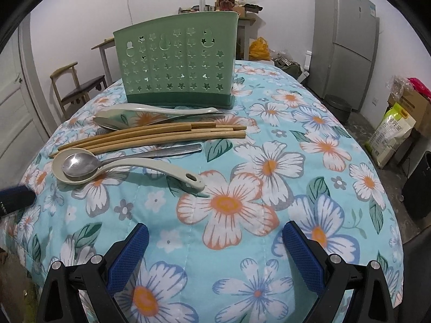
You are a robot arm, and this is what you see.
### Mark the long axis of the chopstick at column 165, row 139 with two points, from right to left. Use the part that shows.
column 245, row 133 and column 87, row 152

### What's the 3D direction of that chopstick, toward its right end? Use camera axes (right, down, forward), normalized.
[0.99, -0.08, 0.07]

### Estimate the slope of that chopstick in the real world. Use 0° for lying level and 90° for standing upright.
0 degrees

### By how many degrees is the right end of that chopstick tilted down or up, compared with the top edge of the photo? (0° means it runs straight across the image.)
Up by 7 degrees

